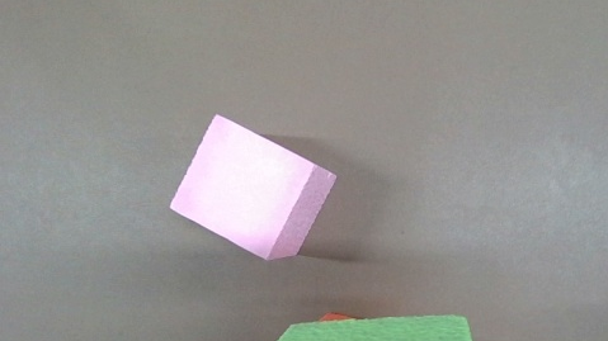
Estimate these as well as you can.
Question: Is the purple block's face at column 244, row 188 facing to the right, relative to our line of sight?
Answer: No

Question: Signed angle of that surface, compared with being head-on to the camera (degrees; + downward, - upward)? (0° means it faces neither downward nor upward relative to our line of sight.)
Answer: -5

